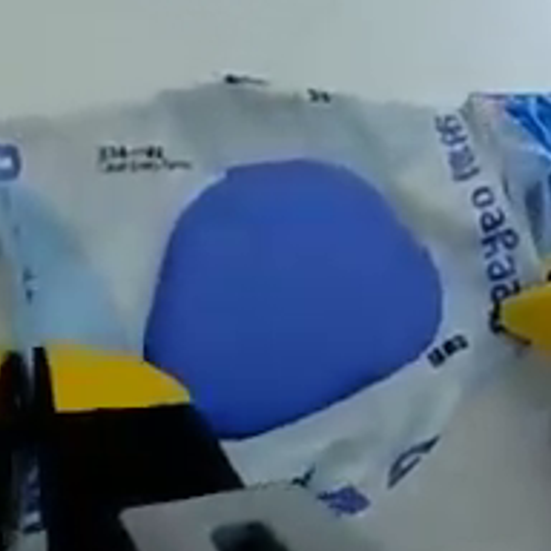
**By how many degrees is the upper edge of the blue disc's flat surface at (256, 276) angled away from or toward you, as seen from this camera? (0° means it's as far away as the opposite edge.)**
Away from me by 10°.

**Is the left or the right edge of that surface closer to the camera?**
The left edge.

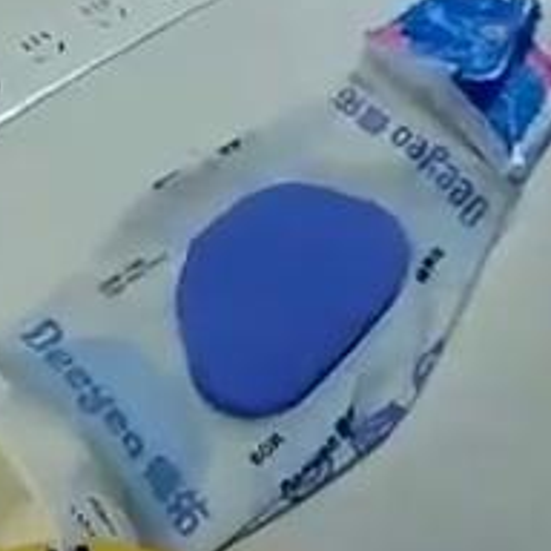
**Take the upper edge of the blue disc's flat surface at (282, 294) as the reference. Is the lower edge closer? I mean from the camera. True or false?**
True.

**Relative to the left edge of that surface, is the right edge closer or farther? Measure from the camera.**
Farther.

